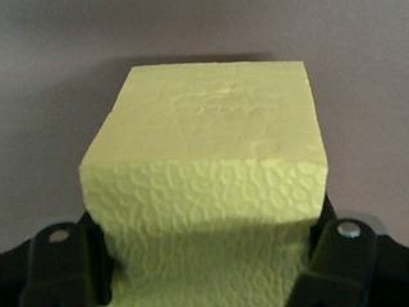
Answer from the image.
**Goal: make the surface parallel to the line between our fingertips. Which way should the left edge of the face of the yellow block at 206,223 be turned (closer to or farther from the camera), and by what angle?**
turn it closer to the camera by 2 deg

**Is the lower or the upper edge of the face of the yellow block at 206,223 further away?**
lower

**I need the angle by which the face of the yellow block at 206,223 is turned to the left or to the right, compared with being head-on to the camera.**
left by 7 deg

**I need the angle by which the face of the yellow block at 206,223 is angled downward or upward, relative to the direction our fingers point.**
down by 9 deg

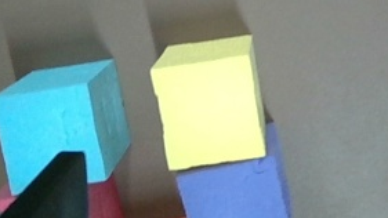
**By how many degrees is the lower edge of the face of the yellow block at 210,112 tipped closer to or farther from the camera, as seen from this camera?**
farther by 20 deg

